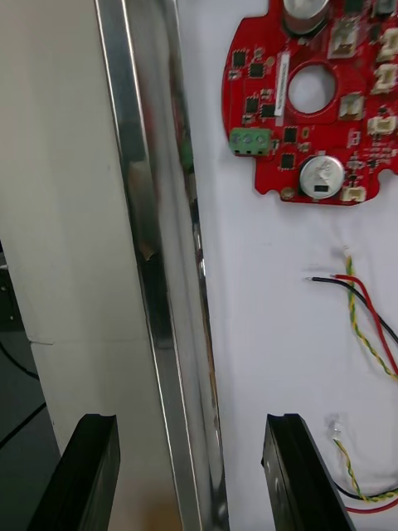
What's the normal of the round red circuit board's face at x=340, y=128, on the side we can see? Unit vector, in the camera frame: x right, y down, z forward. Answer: (-0.28, 0.27, -0.92)
